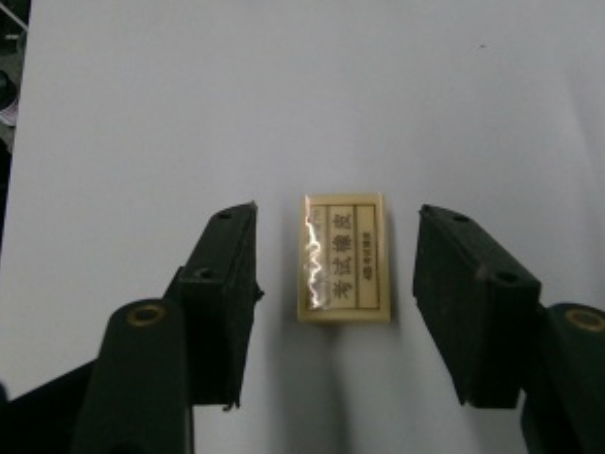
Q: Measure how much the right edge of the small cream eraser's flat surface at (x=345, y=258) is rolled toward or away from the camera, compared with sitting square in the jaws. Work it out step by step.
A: Normal (right, down, forward): x=-0.11, y=-0.29, z=-0.95
Line between the fingertips: x=1.00, y=0.00, z=0.03
Result: 8° toward the camera
